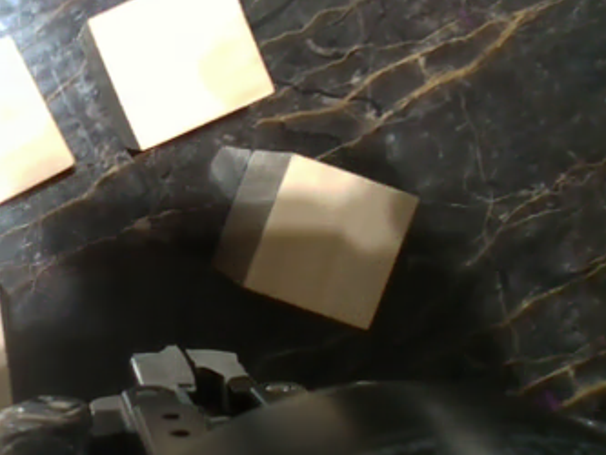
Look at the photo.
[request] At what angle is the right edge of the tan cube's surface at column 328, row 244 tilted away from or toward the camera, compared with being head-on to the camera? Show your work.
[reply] Normal (right, down, forward): [0.31, 0.10, -0.95]
Result: 20 degrees away
